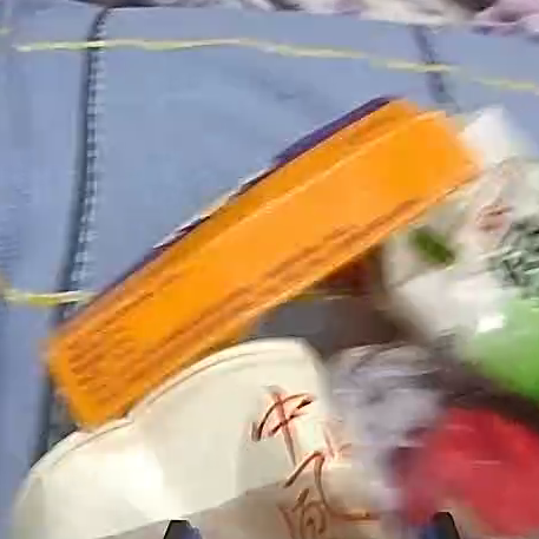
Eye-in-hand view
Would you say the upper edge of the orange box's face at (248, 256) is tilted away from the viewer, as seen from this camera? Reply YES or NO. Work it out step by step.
Normal (right, down, forward): [-0.21, -0.54, -0.82]
Result: YES
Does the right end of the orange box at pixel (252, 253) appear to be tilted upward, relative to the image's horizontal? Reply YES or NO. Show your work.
Ends: right (455, 119); left (55, 394)
Result: YES
